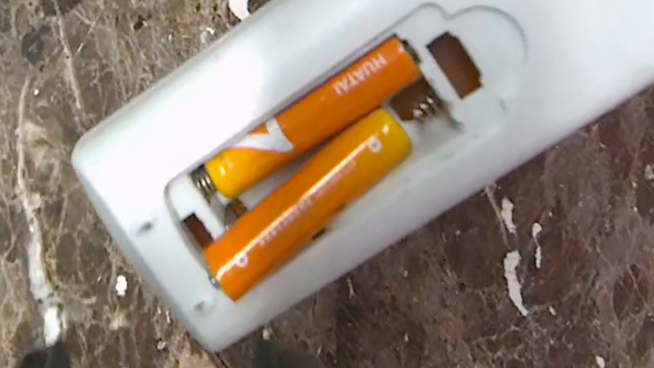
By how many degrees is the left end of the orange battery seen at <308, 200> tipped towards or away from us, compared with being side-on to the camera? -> away by 3°
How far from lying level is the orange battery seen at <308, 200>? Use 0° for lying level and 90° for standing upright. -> 17°
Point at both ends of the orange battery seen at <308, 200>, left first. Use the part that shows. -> <217, 283> and <398, 119>
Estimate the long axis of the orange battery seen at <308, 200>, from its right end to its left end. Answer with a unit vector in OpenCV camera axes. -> [-0.76, 0.65, 0.01]
